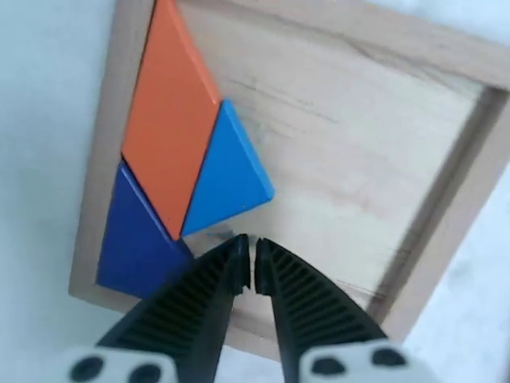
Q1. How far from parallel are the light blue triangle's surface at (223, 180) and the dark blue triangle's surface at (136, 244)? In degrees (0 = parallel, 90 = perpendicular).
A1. 2 degrees

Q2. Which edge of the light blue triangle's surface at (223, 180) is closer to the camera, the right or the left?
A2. right

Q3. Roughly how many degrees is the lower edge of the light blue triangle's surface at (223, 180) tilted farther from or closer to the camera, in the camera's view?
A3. 16 degrees farther

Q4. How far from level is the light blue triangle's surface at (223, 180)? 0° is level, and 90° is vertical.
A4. 3 degrees

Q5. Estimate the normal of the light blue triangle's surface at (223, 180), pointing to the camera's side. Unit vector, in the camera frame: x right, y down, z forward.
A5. [-0.18, 0.30, -0.94]

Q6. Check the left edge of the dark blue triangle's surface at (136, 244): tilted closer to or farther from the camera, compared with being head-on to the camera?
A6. farther

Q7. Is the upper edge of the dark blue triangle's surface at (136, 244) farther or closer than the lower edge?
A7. closer

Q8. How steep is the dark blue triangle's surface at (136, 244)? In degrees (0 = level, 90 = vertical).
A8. 1 degree

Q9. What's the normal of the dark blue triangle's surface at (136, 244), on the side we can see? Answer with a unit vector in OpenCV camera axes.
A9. [-0.14, 0.31, -0.94]

